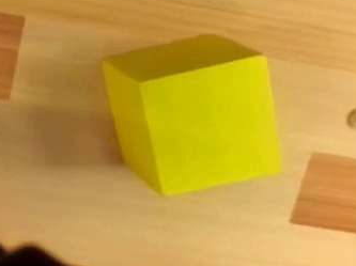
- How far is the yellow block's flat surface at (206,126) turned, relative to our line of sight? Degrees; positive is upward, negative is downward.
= -24
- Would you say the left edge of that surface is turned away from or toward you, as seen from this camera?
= Toward
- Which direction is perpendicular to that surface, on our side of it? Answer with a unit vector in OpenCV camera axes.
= (0.24, 0.40, -0.88)
